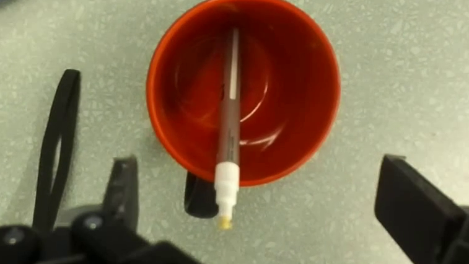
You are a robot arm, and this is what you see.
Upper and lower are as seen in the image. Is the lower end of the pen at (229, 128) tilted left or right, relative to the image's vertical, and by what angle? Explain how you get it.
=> Ends: lower (225, 229); upper (234, 28)
Result: 3 degrees left
